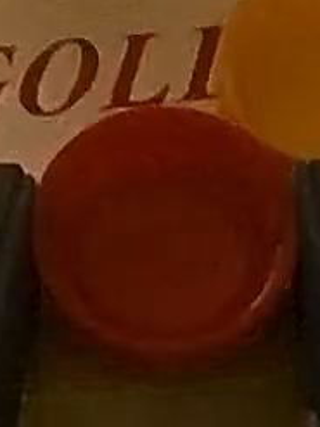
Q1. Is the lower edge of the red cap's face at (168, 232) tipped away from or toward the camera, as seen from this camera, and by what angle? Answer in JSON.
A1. {"direction": "toward", "degrees": 4}

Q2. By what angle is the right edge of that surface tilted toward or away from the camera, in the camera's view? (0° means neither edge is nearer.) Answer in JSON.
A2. {"direction": "away", "degrees": 2}

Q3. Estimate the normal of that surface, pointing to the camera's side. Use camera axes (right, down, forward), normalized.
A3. x=0.02, y=-0.09, z=-1.00

